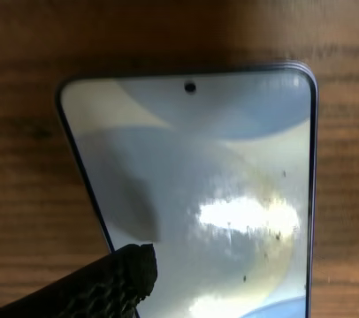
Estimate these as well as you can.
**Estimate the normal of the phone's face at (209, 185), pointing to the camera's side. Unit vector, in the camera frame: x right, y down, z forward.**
(-0.19, 0.42, -0.89)

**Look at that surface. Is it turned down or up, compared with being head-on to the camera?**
down

